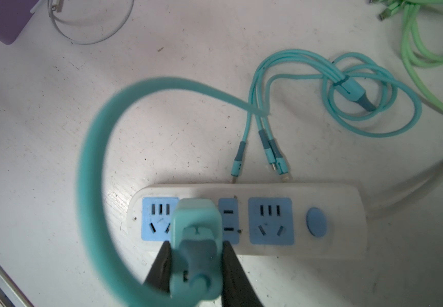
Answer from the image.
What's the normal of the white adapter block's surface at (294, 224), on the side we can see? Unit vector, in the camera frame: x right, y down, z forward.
(0.03, -0.10, -0.99)
